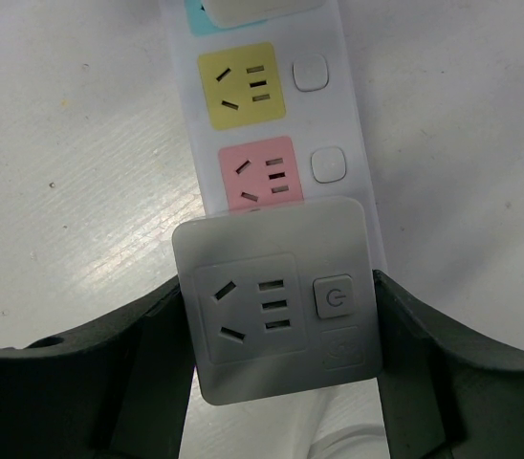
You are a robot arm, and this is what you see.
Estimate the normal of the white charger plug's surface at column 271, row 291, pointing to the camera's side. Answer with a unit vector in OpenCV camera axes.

[-0.05, 0.08, -1.00]

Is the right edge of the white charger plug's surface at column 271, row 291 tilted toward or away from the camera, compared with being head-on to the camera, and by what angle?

2° toward the camera

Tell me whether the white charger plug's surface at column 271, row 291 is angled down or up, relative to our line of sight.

down

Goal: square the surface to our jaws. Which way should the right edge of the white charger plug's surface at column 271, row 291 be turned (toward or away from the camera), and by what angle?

turn it 4° toward the camera

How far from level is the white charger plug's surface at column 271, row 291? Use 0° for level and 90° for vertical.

2°

